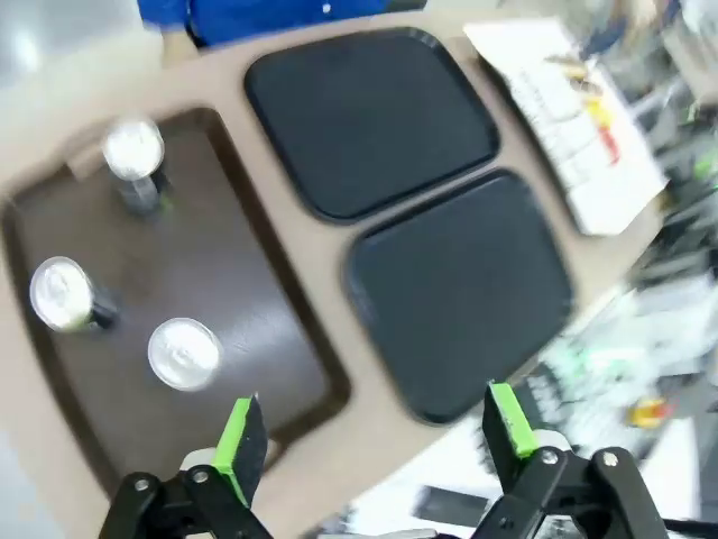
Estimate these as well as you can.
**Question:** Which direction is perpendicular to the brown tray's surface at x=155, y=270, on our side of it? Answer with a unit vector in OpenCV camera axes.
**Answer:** [0.35, -0.21, -0.91]

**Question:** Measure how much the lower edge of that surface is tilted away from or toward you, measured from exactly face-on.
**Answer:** 12 degrees toward

